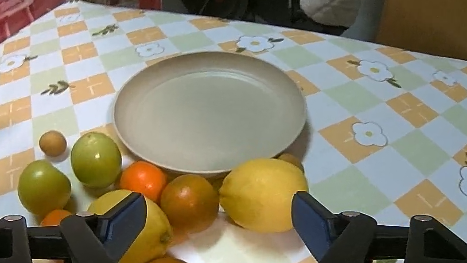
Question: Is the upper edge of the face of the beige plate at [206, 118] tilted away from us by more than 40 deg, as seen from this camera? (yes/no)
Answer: Yes.

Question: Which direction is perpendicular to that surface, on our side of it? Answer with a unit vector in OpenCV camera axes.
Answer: [0.00, -0.72, -0.69]

